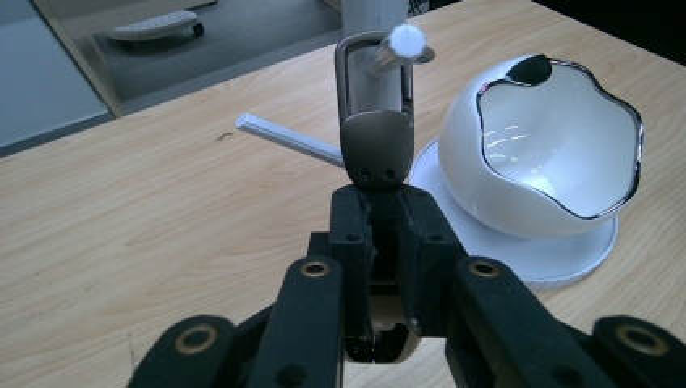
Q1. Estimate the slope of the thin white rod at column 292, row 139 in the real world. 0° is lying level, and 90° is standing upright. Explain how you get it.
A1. Ends: right column 345, row 159; left column 237, row 118
Axis, left to right (right, down, forward): (0.86, 0.28, 0.42)
Up: (-0.03, -0.62, -0.78)
Result: 32 degrees.

